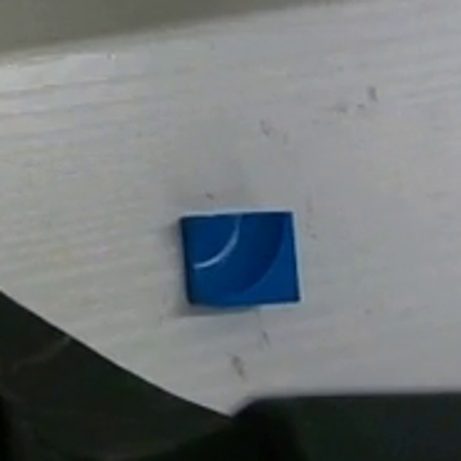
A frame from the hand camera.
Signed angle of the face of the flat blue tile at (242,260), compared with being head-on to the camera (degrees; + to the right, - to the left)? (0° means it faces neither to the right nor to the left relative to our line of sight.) 8
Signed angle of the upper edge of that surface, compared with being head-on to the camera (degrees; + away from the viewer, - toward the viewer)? 3
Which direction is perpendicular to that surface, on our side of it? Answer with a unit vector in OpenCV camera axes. x=0.12, y=-0.08, z=-0.99
